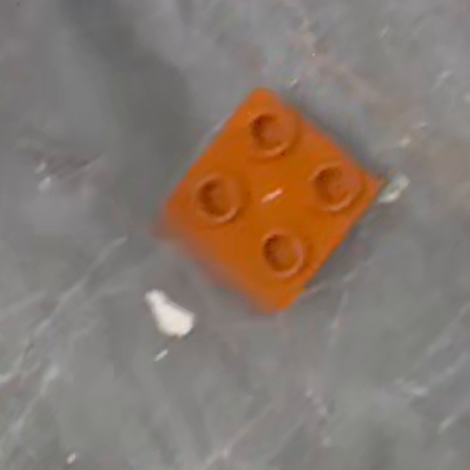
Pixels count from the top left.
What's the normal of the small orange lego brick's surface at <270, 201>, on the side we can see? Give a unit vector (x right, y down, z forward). [0.14, -0.17, -0.98]
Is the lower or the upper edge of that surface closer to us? The lower edge.
